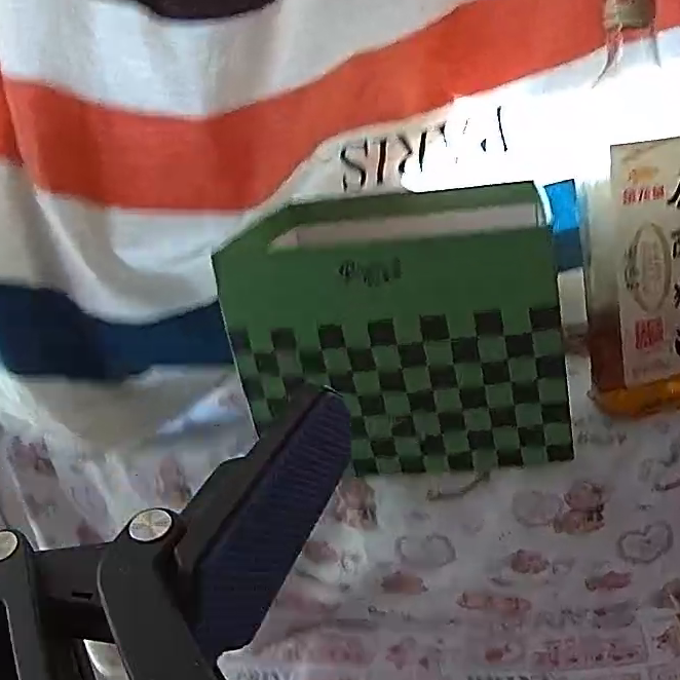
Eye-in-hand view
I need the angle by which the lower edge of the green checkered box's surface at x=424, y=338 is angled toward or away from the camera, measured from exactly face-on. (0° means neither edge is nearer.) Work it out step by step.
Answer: Normal (right, down, forward): (-0.24, 0.41, -0.88)
Result: 24 degrees away
